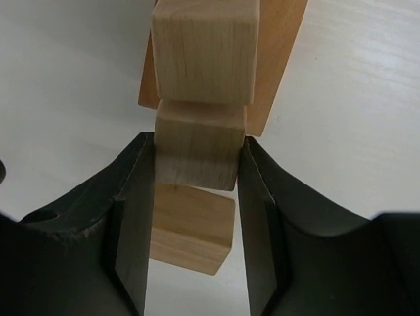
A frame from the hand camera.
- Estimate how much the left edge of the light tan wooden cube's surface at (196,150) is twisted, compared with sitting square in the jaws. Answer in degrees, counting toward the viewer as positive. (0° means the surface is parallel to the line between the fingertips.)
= -6
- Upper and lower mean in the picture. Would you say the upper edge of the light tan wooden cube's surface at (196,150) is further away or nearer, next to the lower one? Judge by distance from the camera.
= Nearer
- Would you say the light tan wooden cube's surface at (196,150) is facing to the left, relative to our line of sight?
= Yes
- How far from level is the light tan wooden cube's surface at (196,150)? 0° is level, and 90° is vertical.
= 8 degrees
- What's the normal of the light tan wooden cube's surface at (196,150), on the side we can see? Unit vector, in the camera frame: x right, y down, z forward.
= (-0.08, 0.63, -0.78)
